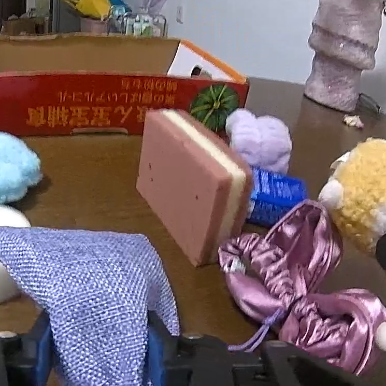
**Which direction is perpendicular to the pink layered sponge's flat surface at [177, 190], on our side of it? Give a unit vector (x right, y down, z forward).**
x=-0.83, y=0.12, z=-0.55

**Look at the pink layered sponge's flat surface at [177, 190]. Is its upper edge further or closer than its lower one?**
closer

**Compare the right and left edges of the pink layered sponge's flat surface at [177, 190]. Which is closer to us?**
right

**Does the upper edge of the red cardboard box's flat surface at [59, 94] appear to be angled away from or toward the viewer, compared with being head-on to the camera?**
toward

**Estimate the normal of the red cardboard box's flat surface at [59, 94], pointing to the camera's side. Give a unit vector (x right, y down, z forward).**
x=0.33, y=0.59, z=-0.74

